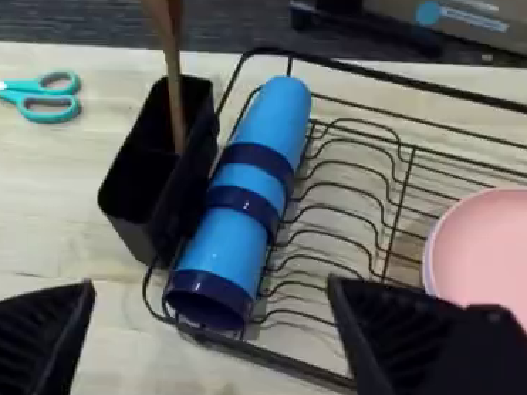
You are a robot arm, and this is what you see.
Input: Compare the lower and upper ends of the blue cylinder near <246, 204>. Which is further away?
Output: the upper end
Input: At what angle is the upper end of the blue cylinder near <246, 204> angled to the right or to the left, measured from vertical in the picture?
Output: to the right by 19 deg
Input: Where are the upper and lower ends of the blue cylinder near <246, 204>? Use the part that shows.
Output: <290, 77> and <203, 325>
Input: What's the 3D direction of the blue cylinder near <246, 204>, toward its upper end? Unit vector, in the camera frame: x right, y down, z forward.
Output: (0.27, -0.81, 0.52)
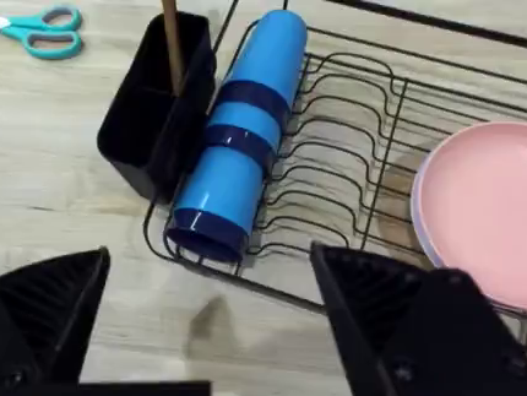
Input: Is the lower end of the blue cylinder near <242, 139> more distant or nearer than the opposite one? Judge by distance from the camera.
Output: nearer
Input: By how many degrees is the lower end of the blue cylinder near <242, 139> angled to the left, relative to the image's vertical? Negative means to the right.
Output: 20
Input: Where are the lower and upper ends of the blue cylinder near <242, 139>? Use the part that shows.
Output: <199, 255> and <289, 11>
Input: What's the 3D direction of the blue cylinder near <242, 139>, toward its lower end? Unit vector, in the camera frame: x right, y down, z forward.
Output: (-0.29, 0.88, -0.37)
